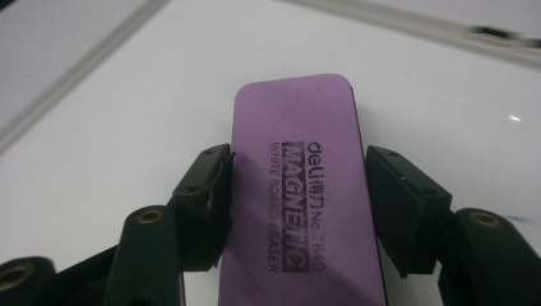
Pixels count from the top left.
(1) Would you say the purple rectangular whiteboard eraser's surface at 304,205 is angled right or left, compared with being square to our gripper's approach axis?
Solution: left
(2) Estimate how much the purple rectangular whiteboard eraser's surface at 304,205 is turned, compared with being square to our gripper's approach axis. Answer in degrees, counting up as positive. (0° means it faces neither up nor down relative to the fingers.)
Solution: 42
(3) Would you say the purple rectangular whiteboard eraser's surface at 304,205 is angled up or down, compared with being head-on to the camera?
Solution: up
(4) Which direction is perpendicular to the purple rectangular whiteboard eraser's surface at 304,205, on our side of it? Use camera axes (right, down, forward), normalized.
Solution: (-0.16, -0.40, -0.90)
